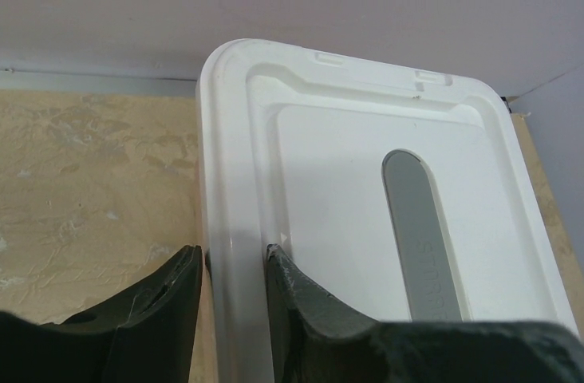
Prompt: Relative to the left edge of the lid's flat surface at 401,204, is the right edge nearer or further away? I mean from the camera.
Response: Further away.

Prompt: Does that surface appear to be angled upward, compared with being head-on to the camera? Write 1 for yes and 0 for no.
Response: 1

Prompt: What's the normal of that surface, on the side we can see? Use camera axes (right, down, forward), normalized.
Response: [0.42, -0.32, -0.85]

